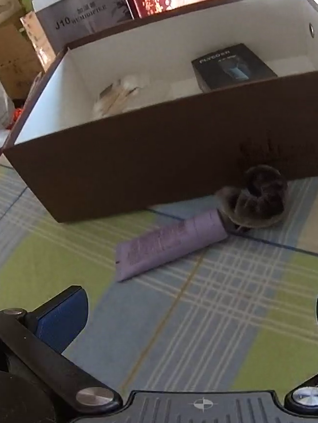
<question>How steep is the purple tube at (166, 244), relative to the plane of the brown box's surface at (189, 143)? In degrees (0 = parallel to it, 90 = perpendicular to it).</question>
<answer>6 degrees</answer>
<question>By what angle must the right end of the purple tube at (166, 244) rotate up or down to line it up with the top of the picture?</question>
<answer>turn it down by 21 degrees</answer>
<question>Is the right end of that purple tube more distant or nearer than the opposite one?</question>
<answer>nearer</answer>
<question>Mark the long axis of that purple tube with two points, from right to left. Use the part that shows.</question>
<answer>(223, 222) and (110, 266)</answer>
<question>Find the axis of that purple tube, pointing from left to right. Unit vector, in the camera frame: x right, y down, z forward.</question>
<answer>[0.86, -0.37, -0.36]</answer>
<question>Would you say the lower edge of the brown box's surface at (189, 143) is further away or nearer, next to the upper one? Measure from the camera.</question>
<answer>further away</answer>
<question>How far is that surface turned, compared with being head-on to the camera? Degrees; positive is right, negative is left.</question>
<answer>0</answer>
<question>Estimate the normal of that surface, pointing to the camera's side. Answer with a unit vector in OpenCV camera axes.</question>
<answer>[-0.05, 0.77, -0.63]</answer>
